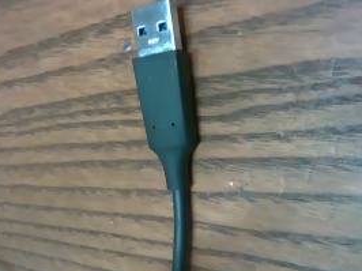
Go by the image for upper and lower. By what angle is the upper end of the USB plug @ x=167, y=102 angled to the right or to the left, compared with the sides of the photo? left by 9 degrees
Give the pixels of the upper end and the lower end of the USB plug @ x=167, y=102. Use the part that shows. x=151, y=2 and x=180, y=190
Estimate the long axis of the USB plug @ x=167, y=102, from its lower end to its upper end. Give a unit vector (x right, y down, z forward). [-0.15, -0.99, -0.05]
